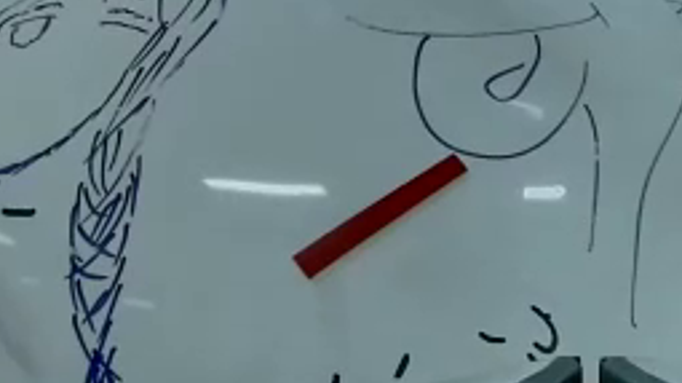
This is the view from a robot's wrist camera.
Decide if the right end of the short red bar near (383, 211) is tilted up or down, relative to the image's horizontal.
Up.

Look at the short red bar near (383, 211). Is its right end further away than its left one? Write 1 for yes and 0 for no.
1

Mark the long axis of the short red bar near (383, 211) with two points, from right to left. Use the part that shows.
(461, 160) and (300, 268)

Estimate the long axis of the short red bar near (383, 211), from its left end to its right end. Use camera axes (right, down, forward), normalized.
(0.83, -0.51, 0.22)

